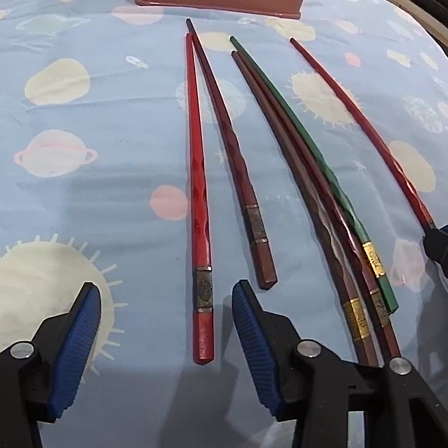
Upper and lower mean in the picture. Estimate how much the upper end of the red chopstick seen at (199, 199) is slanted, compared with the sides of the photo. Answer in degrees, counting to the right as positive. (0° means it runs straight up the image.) -3
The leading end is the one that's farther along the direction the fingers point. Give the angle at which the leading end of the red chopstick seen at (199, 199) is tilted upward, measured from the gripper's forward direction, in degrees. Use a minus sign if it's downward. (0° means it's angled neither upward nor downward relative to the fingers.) 42
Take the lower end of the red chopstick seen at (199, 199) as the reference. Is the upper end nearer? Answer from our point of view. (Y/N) N
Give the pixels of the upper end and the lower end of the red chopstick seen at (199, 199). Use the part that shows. (188, 33) and (203, 364)
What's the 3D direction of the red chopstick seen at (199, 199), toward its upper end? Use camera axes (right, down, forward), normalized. x=-0.08, y=-0.87, z=0.49
